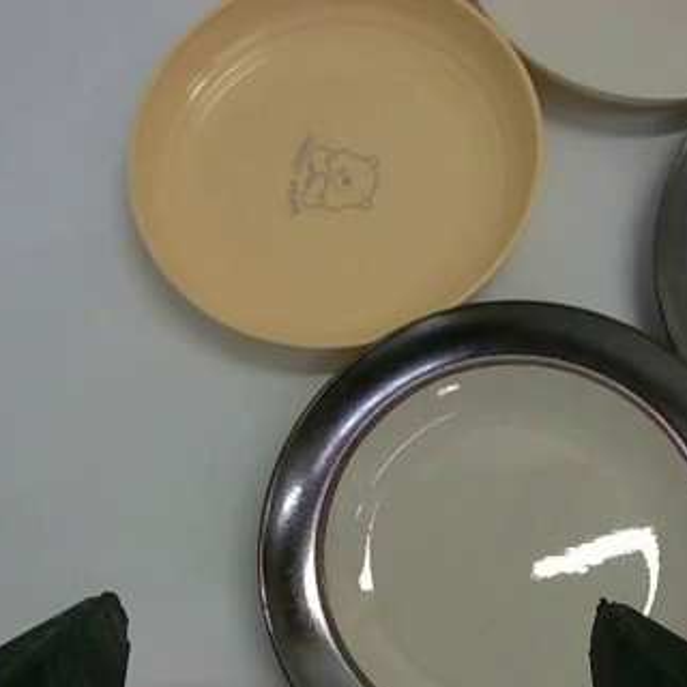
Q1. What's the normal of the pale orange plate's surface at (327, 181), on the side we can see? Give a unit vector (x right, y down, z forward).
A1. [-0.11, -0.36, -0.93]

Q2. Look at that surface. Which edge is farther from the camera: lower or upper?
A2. upper

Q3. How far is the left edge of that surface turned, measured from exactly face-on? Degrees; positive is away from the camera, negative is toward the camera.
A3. 9

